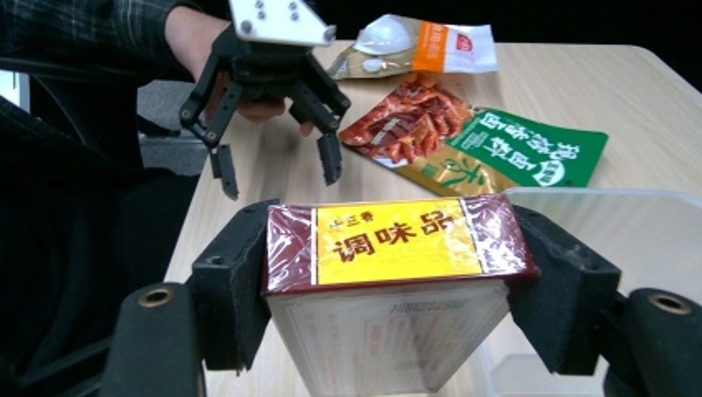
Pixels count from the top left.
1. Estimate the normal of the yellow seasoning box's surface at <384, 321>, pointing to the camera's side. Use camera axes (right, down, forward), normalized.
x=0.09, y=0.77, z=-0.63
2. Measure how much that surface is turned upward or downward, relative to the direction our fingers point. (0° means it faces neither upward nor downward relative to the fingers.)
down by 33°
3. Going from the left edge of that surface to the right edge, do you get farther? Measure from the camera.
yes
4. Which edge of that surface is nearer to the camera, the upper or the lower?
upper
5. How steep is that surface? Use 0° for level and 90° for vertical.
89°
